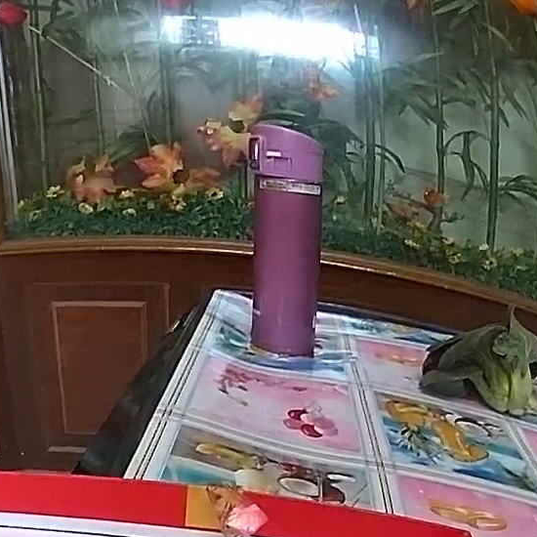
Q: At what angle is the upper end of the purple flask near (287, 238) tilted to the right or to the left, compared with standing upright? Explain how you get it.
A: Ends: upper (284, 125); lower (283, 354)
Axis, lower to upper (right, down, forward): (0.05, -0.98, -0.19)
Up: (0.08, -0.98, -0.15)
Result: 2 deg left
